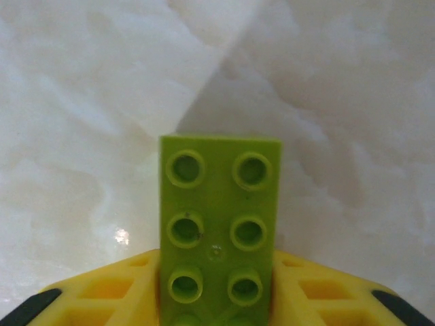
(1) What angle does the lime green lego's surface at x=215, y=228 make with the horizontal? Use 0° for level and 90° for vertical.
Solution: 2°.
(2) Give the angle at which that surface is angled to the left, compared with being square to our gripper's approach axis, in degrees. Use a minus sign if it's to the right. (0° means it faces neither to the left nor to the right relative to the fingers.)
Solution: 0
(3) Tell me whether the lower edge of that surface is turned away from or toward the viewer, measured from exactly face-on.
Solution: Away.
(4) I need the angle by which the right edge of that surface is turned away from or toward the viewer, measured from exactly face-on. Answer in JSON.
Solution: {"direction": "none", "degrees": 0}
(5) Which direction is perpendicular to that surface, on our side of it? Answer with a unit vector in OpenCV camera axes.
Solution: [0.01, 0.17, -0.99]
